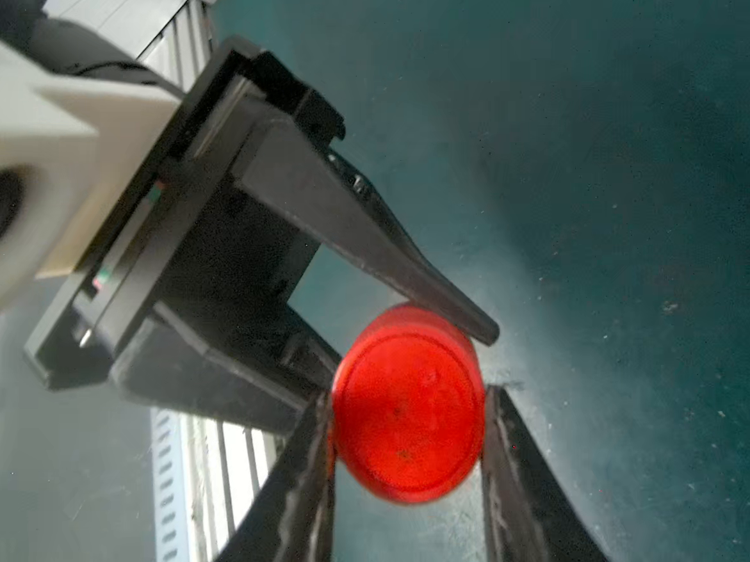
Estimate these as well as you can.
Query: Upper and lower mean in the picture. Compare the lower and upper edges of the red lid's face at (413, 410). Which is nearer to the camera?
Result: The upper edge.
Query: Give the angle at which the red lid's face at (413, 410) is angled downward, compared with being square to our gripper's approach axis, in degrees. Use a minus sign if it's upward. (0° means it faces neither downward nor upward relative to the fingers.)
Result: -33
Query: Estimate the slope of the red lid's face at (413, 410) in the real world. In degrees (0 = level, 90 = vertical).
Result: 30 deg.
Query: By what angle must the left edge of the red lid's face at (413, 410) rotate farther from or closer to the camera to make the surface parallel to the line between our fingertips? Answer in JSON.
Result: {"turn": "closer", "degrees": 5}
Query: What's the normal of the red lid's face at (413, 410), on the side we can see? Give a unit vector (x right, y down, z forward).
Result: [-0.14, 0.12, -0.98]
